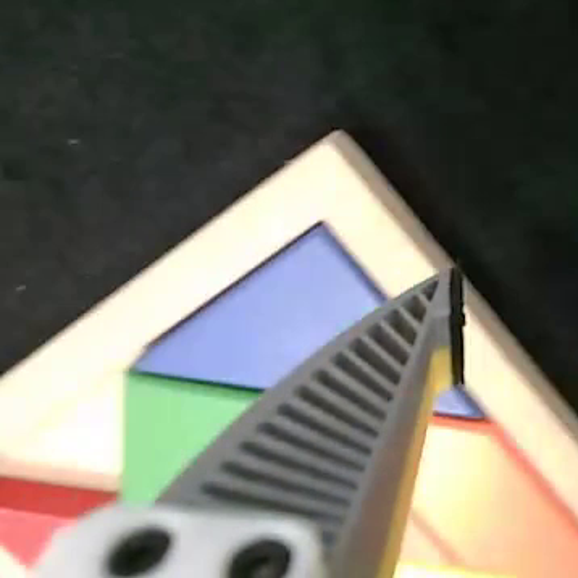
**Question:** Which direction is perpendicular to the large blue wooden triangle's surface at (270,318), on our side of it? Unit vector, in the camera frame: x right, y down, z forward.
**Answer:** [-0.29, 0.49, -0.83]

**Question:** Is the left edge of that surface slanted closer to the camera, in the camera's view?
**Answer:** No.

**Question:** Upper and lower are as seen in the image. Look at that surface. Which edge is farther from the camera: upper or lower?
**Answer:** Lower.

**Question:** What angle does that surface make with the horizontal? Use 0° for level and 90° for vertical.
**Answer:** 2°.

